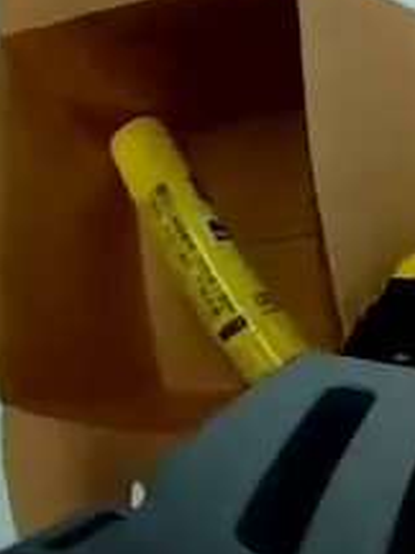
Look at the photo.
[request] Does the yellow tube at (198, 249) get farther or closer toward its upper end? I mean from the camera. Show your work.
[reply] Ends: upper (131, 122); lower (281, 367)
Axis, lower to upper (right, down, forward): [-0.49, -0.82, 0.30]
Result: Farther.
